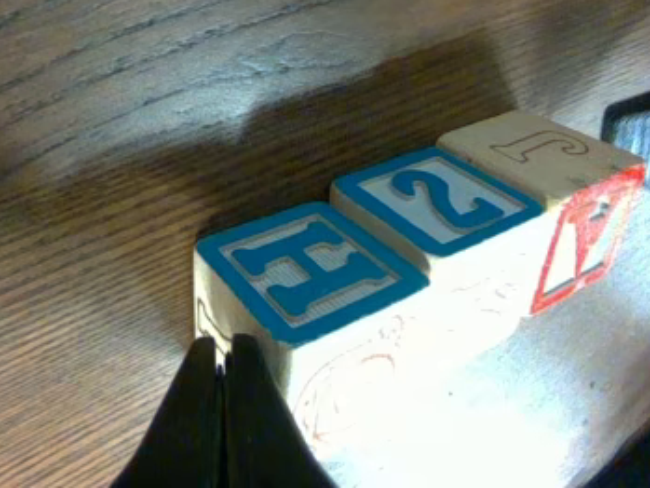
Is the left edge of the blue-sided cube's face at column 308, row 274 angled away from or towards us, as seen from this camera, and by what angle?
5° towards us
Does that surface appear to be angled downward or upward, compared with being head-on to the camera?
upward
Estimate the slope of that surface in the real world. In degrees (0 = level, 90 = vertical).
89°
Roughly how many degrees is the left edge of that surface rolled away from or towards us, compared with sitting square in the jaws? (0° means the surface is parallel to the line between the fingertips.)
2° away from us
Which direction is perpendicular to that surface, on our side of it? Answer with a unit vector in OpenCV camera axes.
x=0.07, y=-0.79, z=-0.61
